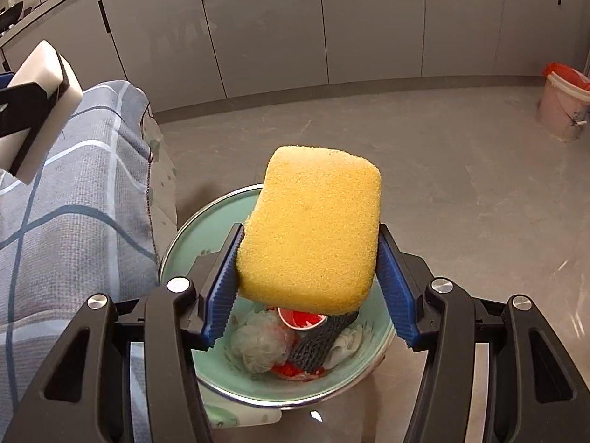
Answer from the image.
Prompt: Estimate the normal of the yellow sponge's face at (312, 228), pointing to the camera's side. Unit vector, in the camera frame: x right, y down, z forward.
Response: x=-0.09, y=-0.46, z=-0.88

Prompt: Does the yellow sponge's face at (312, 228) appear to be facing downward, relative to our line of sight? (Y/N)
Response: N

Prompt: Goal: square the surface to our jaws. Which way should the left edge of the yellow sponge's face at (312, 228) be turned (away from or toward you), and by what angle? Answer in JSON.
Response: {"turn": "toward", "degrees": 3}

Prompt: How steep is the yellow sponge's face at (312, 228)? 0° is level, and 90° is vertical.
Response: 8 deg

